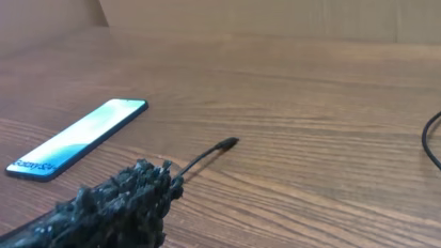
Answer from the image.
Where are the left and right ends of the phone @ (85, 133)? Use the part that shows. (17, 182) and (140, 94)
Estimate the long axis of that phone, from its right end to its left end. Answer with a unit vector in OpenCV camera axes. [-0.50, 0.58, -0.64]
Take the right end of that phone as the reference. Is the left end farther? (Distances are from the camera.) No
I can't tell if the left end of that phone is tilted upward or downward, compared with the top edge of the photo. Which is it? Downward
